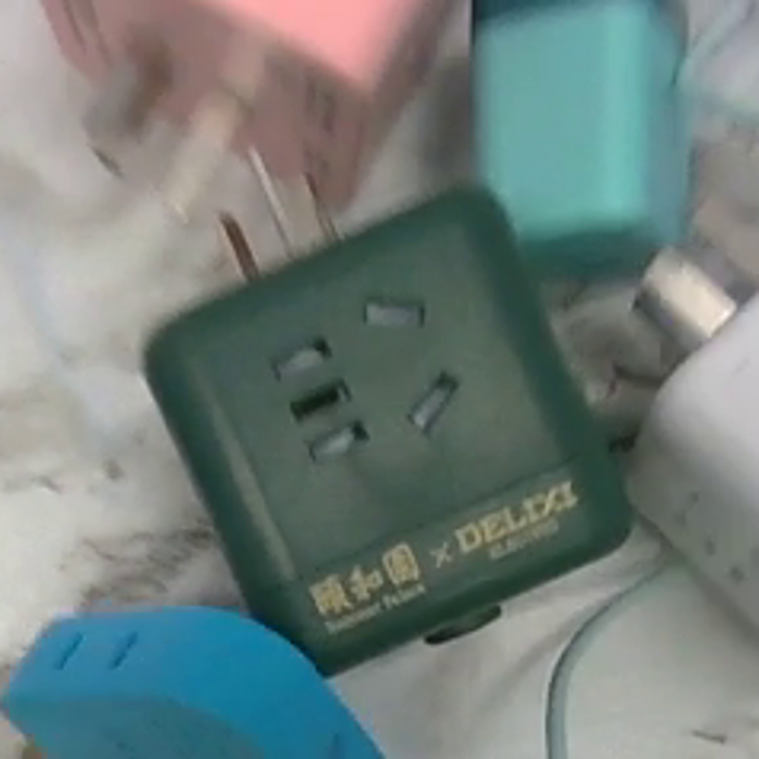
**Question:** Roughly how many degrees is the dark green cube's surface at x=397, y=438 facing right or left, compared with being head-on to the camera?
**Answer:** 5 deg right

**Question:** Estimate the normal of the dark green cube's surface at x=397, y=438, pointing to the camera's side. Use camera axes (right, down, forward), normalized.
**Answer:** [0.07, -0.18, -0.98]

